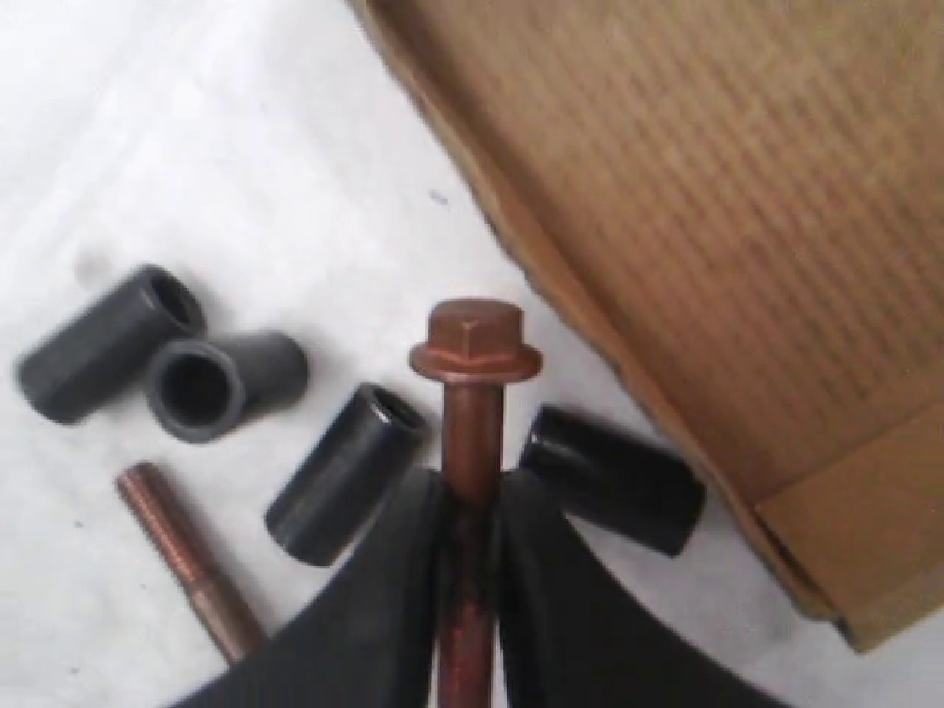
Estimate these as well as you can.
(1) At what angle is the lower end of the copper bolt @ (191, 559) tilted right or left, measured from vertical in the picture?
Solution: 32 deg right
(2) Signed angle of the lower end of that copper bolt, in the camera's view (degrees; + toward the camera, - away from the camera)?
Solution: 3
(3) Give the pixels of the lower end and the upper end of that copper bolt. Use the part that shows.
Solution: (249, 653) and (133, 466)
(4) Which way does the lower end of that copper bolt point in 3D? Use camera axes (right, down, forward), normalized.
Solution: [0.57, 0.82, -0.06]
